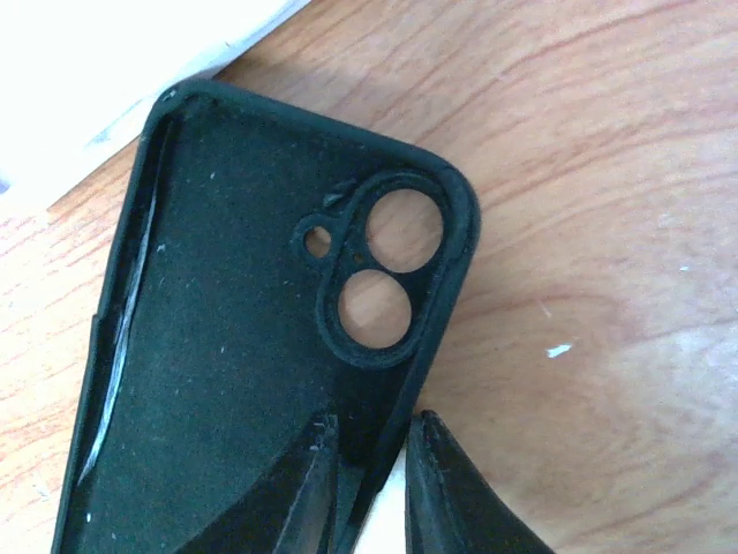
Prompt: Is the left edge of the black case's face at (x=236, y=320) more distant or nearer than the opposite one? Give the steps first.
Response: Normal (right, down, forward): [-0.29, 0.09, -0.95]
Result: more distant

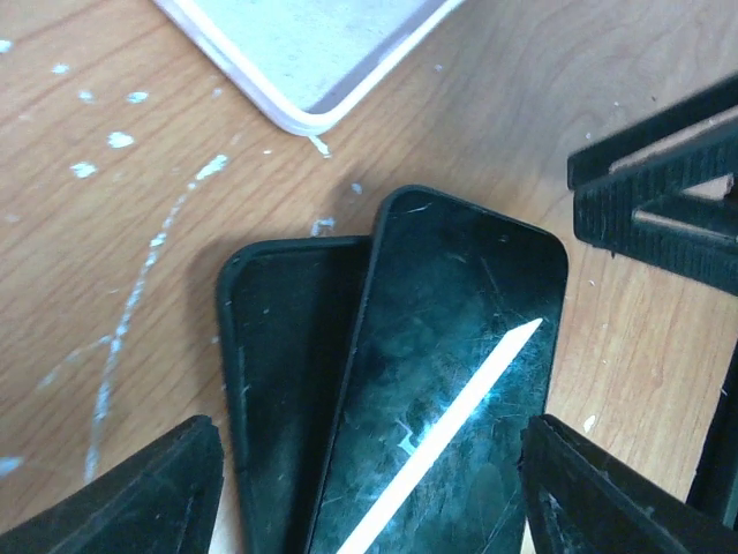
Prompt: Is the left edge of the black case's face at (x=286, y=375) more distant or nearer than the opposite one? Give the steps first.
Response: Normal (right, down, forward): [0.46, -0.11, -0.88]
Result: nearer

